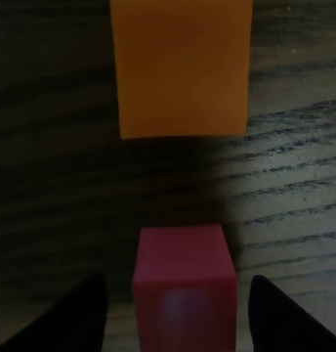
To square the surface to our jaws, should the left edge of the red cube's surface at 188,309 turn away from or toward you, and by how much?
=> turn it 6 degrees away from me
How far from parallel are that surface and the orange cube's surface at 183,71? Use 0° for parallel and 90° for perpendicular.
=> 9 degrees
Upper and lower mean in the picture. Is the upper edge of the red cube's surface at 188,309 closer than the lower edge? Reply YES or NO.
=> YES
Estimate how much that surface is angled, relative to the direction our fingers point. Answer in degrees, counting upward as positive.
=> 14
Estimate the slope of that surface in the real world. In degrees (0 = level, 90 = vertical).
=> 7 degrees
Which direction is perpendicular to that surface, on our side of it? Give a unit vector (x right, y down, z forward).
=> (0.02, 0.21, -0.98)
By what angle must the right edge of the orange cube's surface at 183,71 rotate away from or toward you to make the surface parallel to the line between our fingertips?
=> turn it 6 degrees toward me
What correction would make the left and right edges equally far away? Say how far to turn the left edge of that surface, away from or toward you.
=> turn it 4 degrees away from me
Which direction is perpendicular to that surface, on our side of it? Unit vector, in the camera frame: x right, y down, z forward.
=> (0.03, 0.36, -0.93)
